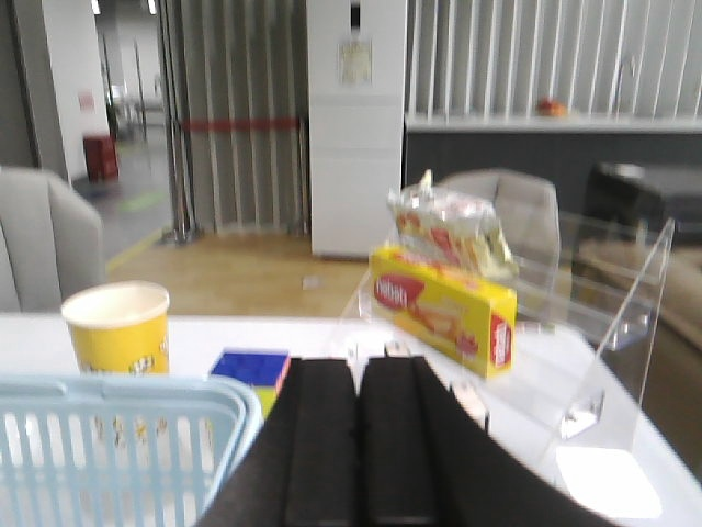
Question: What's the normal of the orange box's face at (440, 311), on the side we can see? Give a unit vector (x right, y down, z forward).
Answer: x=-0.83, y=0.21, z=-0.52

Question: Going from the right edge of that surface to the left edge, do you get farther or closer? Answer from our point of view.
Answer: farther

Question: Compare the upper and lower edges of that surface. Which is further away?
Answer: lower

